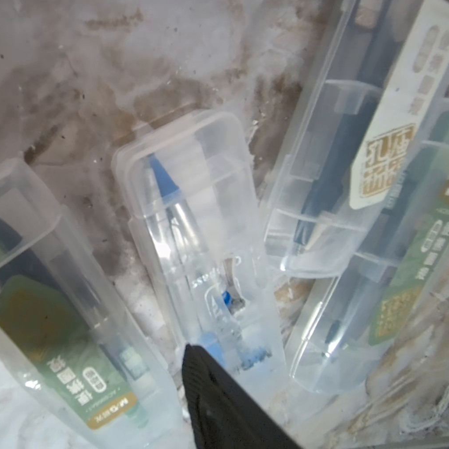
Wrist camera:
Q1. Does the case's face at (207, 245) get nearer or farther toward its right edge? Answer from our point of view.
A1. Farther.

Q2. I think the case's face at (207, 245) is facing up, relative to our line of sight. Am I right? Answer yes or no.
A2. No.

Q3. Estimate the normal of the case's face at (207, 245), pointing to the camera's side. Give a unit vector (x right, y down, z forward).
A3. x=0.57, y=0.37, z=-0.73

